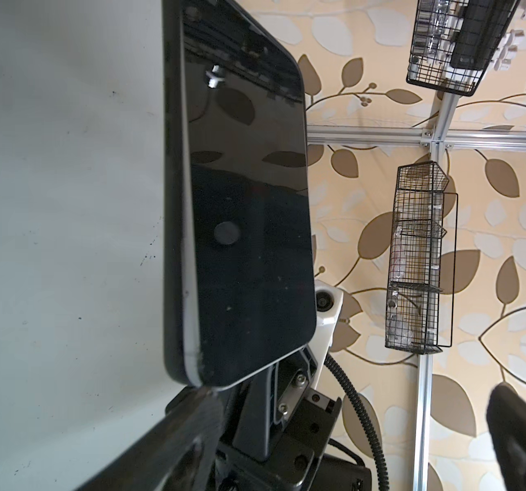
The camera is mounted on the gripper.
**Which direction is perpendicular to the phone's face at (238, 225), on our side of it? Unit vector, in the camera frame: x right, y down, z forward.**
[0.63, -0.09, -0.77]

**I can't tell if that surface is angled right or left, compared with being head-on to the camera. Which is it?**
Right

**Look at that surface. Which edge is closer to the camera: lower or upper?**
Lower

